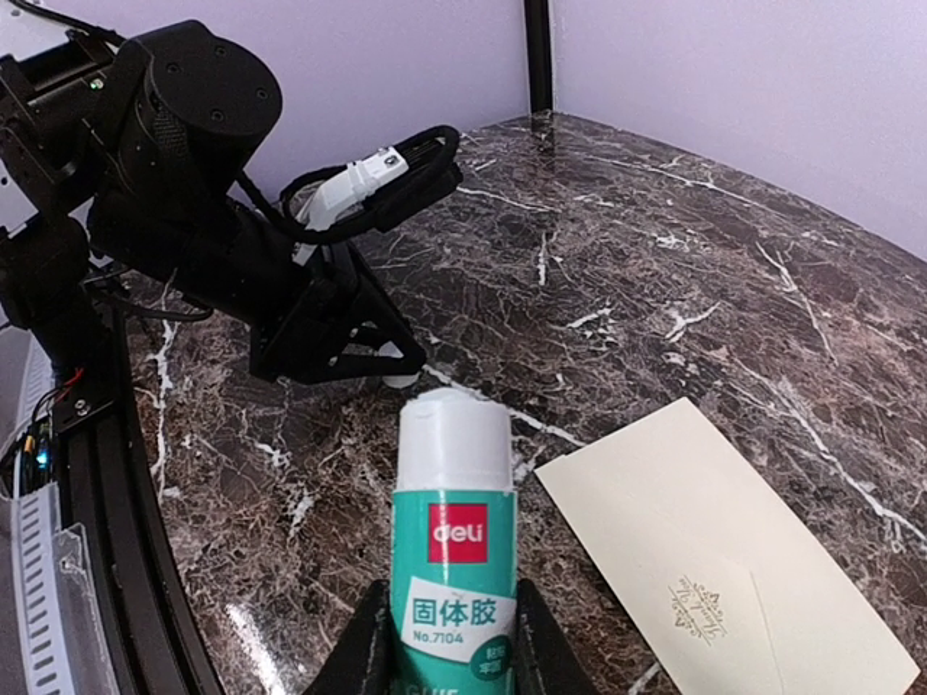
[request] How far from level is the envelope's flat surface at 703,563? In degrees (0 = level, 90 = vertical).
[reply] 0 degrees
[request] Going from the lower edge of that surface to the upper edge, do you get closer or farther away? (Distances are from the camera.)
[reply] Farther away
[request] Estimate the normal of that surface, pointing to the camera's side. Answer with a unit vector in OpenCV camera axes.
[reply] (-0.08, -0.74, -0.67)
